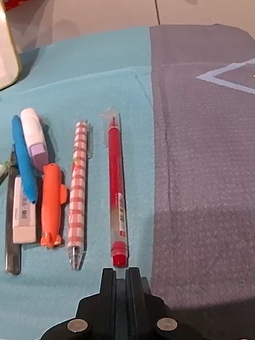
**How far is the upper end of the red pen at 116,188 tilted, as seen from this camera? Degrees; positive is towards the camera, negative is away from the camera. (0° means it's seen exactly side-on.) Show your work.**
Ends: upper 113,108; lower 120,267
Axis, lower to upper (right, down, forward): x=-0.06, y=-0.74, z=0.66
Result: -42

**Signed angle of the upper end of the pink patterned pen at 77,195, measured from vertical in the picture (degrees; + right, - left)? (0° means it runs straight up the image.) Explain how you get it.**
Ends: upper 82,121; lower 75,270
Result: 3

